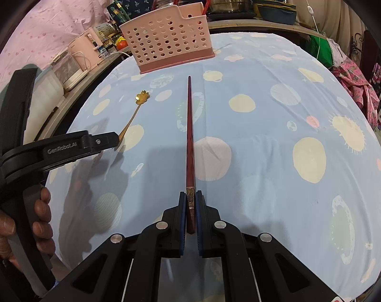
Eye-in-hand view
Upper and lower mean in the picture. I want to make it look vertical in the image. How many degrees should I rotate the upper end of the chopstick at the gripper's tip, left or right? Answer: turn it 1° right
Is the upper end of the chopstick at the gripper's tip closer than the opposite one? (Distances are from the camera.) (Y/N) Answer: N
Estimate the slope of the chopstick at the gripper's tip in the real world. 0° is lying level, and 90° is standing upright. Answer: 2°
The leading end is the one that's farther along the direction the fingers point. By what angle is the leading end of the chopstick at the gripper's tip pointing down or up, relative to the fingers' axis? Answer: 42° up
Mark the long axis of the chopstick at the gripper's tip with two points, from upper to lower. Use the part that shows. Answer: (189, 76) and (191, 234)
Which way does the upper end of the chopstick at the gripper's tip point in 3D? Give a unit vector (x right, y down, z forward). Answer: (-0.01, -0.80, 0.59)
